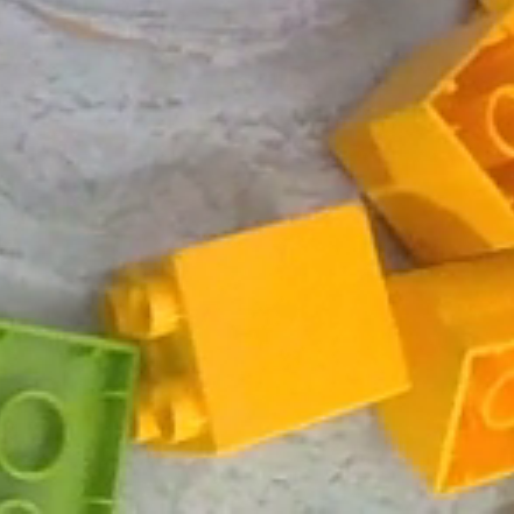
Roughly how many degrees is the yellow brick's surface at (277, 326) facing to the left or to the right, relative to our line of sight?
Right by 24 degrees.
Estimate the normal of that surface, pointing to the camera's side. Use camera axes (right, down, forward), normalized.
[0.39, -0.10, -0.92]
